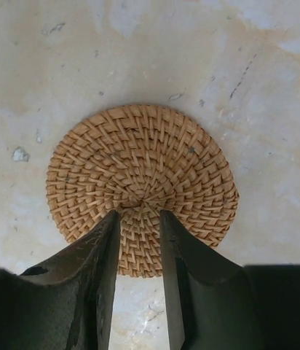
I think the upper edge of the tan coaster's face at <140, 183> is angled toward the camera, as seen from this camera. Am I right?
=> Yes.
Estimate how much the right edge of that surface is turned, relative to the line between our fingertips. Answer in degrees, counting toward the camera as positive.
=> 4
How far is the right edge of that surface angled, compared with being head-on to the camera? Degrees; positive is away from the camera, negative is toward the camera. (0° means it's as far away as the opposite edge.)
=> -5
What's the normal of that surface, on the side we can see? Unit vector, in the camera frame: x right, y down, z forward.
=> x=-0.05, y=0.33, z=-0.94
